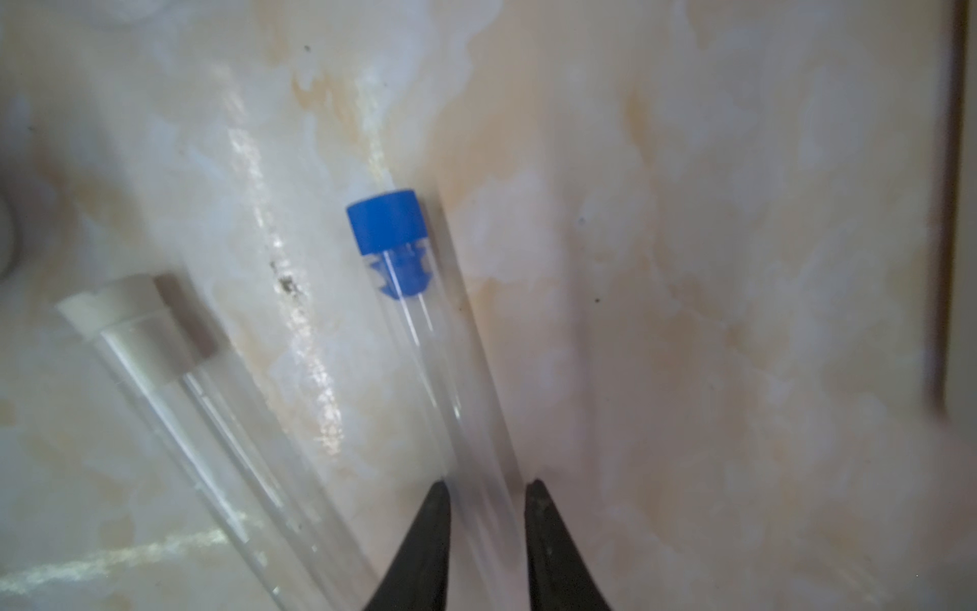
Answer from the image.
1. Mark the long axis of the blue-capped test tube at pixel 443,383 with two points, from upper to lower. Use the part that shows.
377,195 and 520,606
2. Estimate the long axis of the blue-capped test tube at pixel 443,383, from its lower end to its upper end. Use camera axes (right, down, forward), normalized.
(-0.29, -0.92, -0.25)
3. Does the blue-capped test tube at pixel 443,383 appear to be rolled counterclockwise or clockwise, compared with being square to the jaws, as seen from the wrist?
CCW
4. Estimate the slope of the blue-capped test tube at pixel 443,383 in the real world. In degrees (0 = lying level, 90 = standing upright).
2°
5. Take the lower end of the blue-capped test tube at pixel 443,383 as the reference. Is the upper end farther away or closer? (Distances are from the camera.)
Closer
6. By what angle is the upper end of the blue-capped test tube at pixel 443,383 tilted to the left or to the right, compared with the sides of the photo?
19° left
